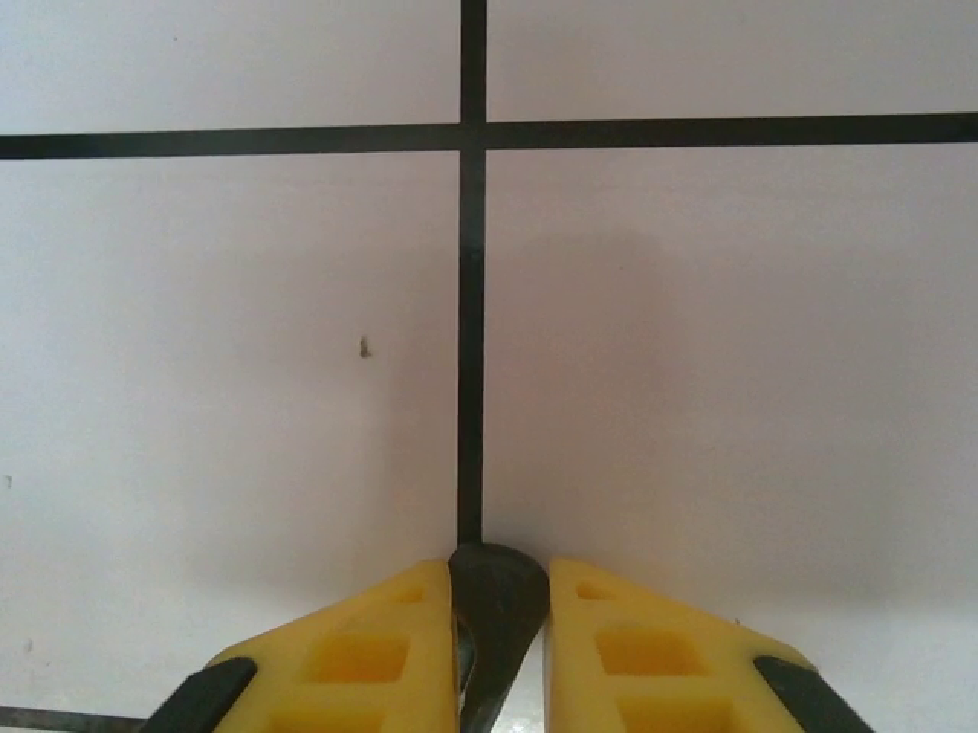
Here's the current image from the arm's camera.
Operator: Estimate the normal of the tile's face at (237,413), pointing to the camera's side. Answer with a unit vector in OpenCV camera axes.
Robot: [-0.11, 0.09, -0.99]
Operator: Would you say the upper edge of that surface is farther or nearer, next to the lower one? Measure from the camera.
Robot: nearer
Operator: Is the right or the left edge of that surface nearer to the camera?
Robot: right
